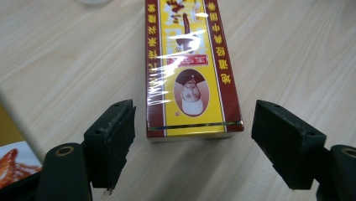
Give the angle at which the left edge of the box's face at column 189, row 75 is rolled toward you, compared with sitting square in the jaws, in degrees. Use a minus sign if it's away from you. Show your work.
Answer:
Normal (right, down, forward): (0.02, -0.34, -0.94)
Line between the fingertips: (1.00, 0.00, 0.00)
Result: 1
